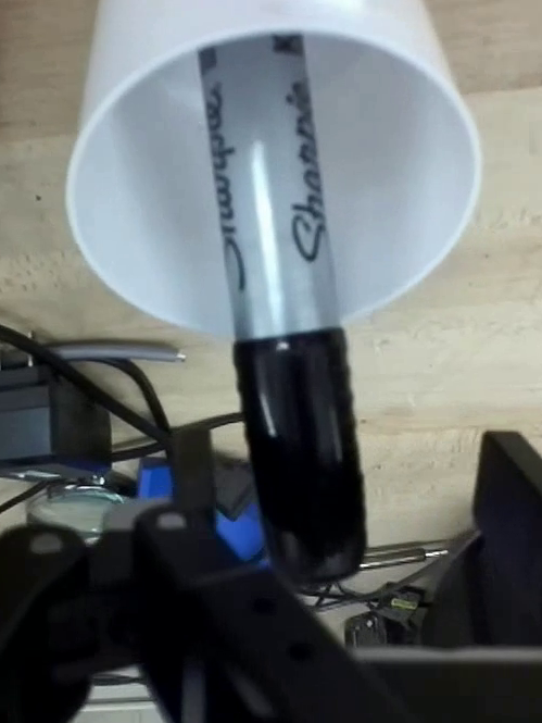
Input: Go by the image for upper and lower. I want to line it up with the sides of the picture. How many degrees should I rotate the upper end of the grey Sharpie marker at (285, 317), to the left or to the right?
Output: turn it right by 8°
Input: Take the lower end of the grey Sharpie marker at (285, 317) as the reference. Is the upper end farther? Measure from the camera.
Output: no
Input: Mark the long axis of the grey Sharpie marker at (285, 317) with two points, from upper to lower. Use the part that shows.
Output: (245, 39) and (322, 581)
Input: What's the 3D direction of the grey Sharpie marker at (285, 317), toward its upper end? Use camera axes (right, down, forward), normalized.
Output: (-0.14, -0.94, -0.31)
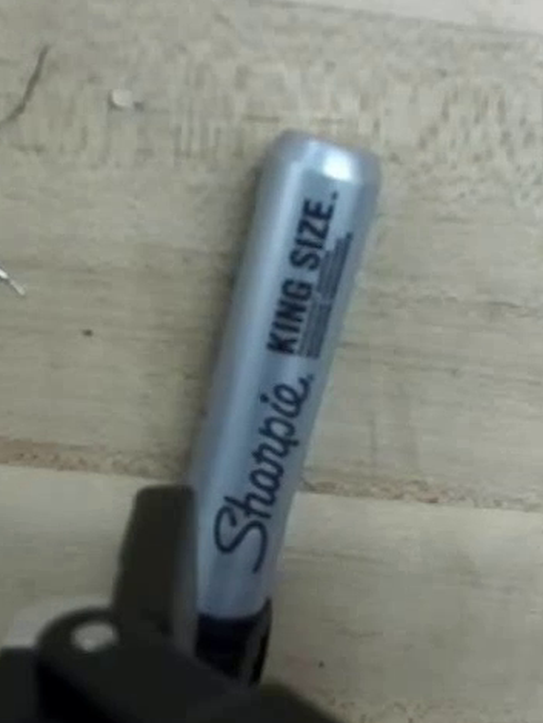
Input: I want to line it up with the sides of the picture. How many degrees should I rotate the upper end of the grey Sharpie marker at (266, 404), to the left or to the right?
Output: turn it left by 12°
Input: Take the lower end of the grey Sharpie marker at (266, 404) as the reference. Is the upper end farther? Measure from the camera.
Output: no
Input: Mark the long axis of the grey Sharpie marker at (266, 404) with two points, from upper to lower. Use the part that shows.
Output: (324, 138) and (207, 671)
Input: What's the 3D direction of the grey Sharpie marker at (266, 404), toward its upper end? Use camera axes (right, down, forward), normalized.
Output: (0.21, -0.95, -0.24)
